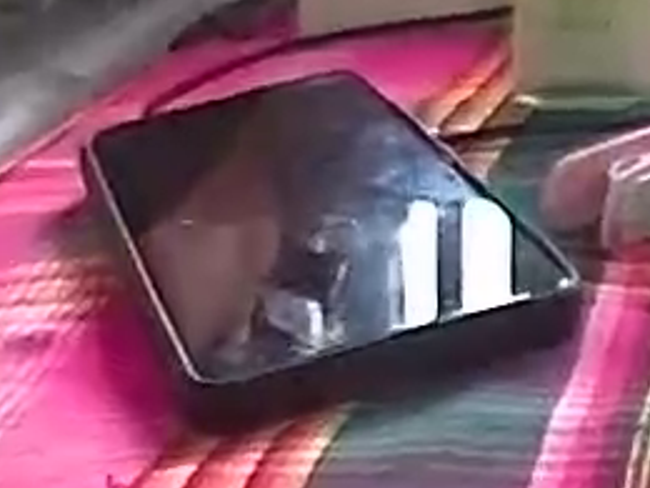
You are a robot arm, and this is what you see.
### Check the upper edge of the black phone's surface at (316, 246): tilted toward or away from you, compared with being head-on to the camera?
away from me

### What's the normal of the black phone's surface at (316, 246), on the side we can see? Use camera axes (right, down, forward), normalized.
(-0.12, -0.91, -0.41)

